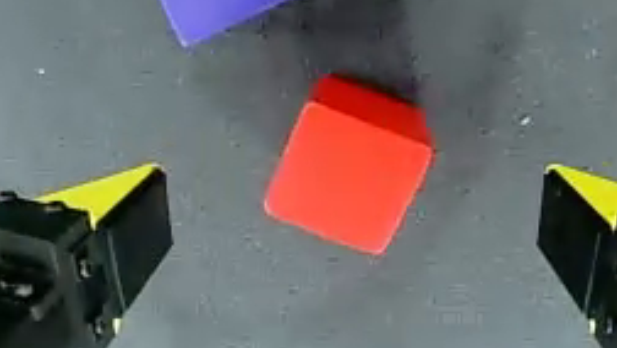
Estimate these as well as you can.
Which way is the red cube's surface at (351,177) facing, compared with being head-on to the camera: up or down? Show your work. Normal (right, down, forward): (-0.15, 0.37, -0.92)
Result: down
